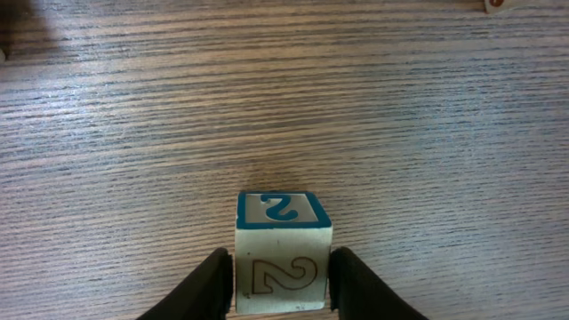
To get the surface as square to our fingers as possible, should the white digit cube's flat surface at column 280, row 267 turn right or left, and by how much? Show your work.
Normal (right, down, forward): [0.11, 0.21, -0.97]
Fingers: [0.01, -0.44, 0.90]
Result: Turn it left by 7 degrees
